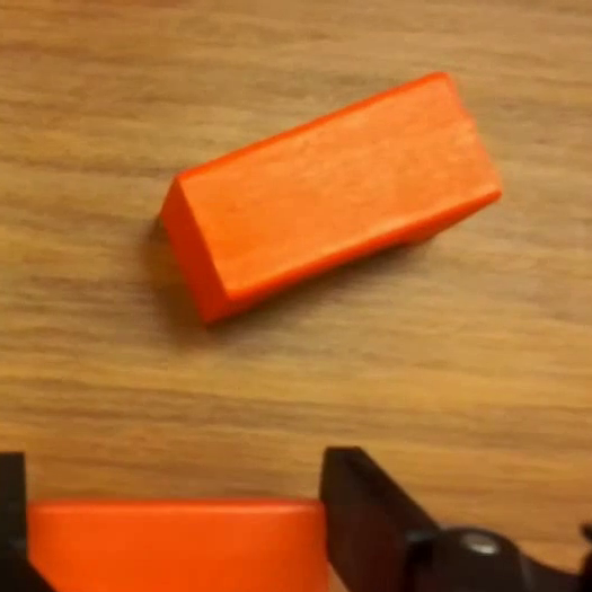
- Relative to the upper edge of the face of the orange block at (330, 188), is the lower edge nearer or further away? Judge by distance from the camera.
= nearer
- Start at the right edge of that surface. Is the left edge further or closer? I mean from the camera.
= closer
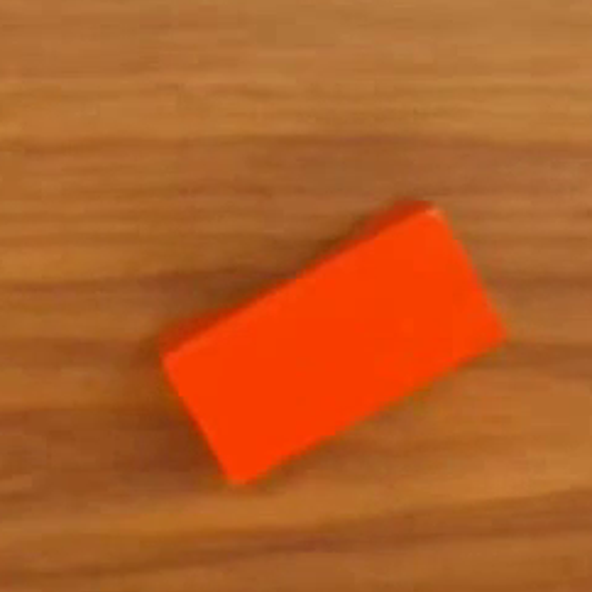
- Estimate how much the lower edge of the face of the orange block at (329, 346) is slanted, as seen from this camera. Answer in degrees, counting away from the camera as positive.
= 8
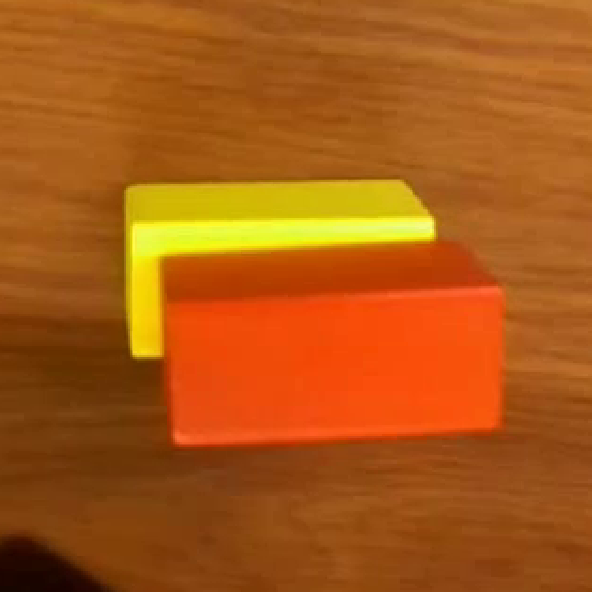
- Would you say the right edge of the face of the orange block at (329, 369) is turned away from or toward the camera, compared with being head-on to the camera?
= away from the camera
